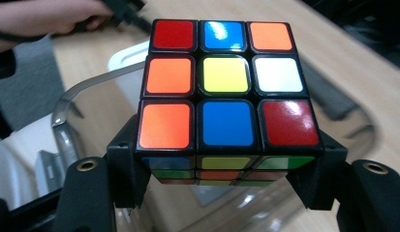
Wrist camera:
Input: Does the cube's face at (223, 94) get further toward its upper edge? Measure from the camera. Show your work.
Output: Normal (right, down, forward): [0.03, -0.42, -0.91]
Result: yes
